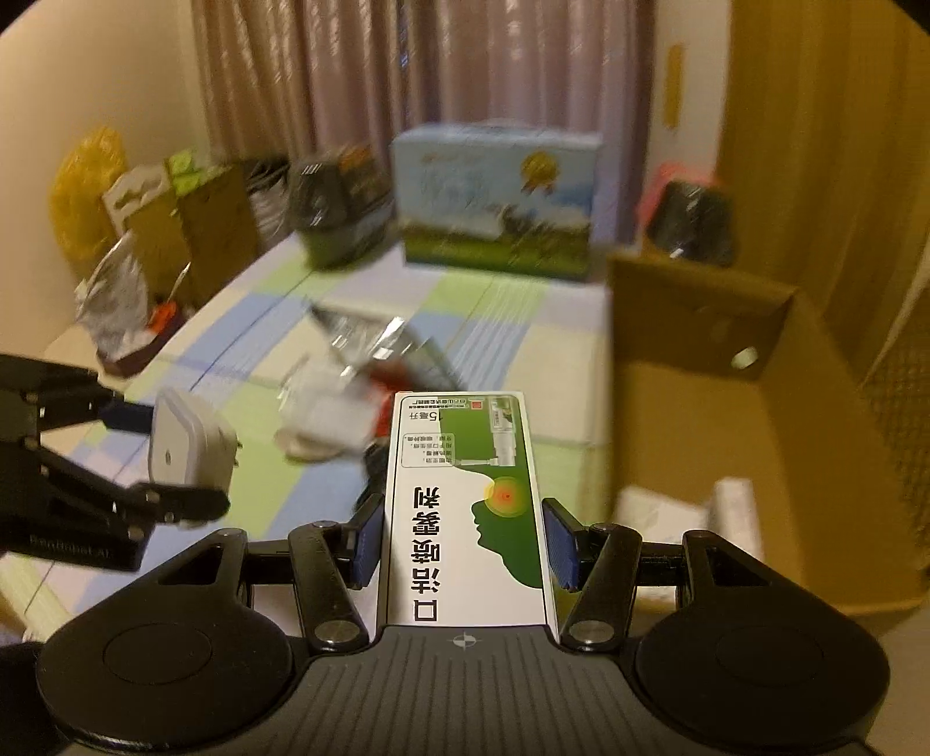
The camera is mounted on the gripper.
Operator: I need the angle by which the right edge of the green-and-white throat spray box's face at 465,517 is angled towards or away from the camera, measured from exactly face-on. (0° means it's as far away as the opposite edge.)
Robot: 1 degree away
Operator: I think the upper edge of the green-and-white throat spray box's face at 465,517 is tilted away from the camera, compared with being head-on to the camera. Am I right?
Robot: yep
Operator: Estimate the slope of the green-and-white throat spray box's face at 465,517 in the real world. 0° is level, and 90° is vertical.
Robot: 3 degrees
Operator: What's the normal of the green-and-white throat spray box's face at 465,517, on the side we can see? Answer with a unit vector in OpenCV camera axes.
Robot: x=0.01, y=-0.75, z=-0.66
